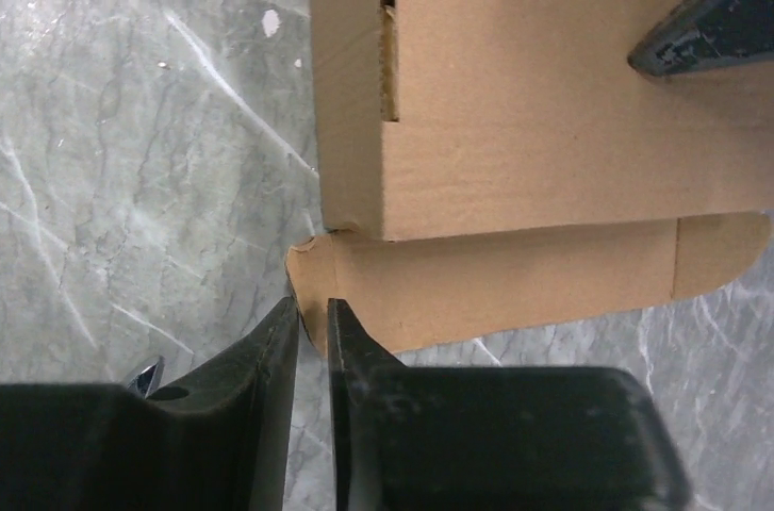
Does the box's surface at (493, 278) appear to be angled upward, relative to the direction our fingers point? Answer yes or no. yes
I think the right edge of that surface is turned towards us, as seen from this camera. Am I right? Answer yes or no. no
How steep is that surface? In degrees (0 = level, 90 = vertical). 1°
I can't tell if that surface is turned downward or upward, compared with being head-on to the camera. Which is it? downward
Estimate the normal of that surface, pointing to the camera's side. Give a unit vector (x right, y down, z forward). [0.43, 0.17, -0.89]
